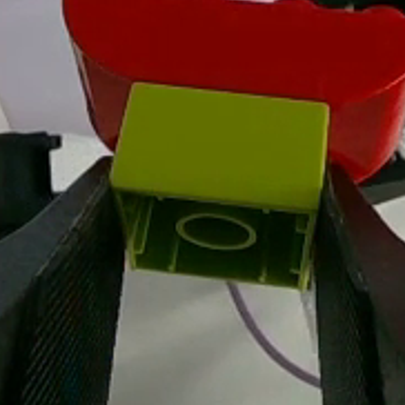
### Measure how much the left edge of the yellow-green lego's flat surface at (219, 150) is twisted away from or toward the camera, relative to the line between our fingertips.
1 degree toward the camera

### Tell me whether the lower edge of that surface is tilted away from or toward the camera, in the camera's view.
Toward the camera

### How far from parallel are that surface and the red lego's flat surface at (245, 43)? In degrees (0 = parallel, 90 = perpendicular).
3 degrees

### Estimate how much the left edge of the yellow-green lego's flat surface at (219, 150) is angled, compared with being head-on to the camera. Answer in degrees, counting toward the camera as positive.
-1

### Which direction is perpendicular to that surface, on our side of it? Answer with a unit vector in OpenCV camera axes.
x=-0.04, y=-0.41, z=-0.91

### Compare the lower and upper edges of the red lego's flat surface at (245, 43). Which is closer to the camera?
The lower edge

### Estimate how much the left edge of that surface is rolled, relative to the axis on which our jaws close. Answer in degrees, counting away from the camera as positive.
-2

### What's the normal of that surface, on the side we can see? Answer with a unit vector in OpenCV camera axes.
x=-0.02, y=-0.36, z=-0.93

